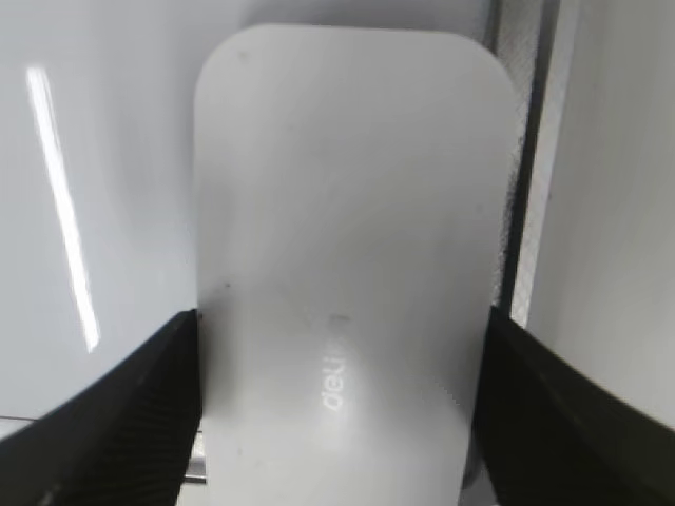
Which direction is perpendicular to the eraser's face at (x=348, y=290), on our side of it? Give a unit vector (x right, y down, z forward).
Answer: (-0.04, 0.28, -0.96)
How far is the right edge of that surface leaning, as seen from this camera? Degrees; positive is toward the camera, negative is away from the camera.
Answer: 1
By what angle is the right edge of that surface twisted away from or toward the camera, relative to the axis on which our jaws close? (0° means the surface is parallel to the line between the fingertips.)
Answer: toward the camera by 3°
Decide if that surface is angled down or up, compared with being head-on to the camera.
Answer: down
